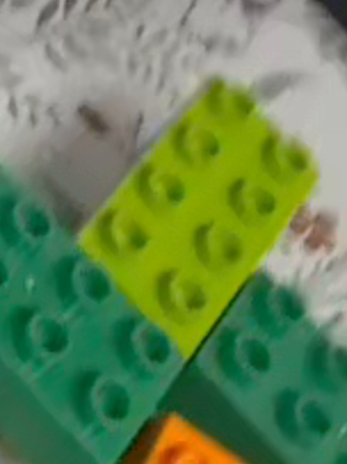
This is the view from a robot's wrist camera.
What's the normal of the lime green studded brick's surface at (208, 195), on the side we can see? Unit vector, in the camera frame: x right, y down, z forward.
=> (0.47, -0.46, -0.75)
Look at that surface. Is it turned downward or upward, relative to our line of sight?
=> upward
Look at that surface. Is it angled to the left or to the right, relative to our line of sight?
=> to the right
